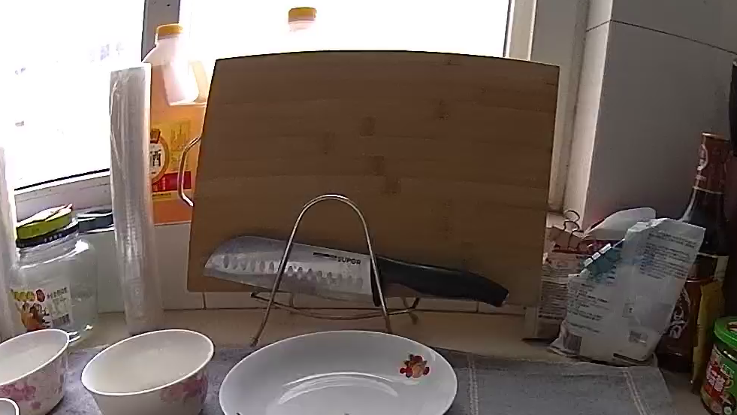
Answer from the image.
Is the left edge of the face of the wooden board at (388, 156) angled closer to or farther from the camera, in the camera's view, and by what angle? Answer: 5 degrees farther
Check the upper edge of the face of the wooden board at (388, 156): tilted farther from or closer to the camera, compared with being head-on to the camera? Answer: Farther
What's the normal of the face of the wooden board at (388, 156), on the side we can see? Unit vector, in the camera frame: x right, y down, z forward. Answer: (-0.13, -0.13, -0.98)
